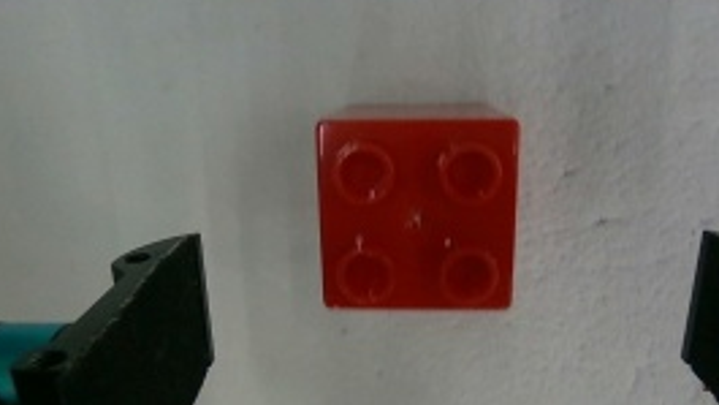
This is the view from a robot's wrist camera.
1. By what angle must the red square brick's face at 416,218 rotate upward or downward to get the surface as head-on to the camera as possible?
Turn it 13 degrees up
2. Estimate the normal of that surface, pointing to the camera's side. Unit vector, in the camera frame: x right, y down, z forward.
(-0.07, 0.20, -0.98)
